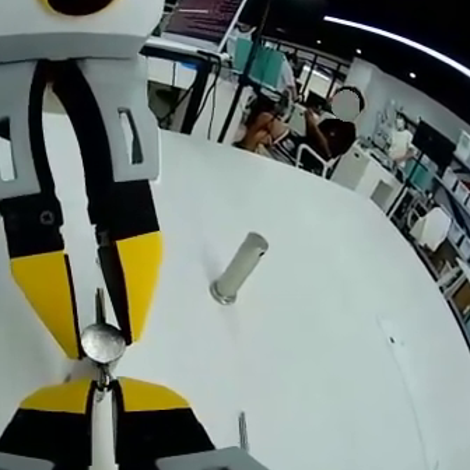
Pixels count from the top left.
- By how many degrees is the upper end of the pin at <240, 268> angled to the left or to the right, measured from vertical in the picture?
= right by 35 deg
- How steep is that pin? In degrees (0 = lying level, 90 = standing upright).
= 89 deg
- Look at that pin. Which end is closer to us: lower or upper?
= upper
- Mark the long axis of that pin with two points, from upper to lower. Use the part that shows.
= <262, 235> and <216, 300>
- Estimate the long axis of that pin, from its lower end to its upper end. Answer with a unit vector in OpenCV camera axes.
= (0.46, -0.74, -0.49)
